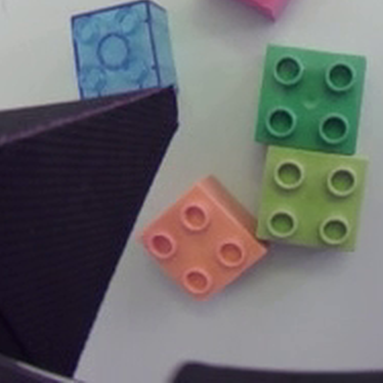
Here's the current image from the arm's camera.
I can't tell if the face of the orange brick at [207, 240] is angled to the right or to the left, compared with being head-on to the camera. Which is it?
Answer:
To the left.
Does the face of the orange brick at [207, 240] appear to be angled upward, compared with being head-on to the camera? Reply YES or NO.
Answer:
NO
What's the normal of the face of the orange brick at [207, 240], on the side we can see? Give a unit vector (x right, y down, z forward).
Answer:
(-0.27, 0.15, -0.95)
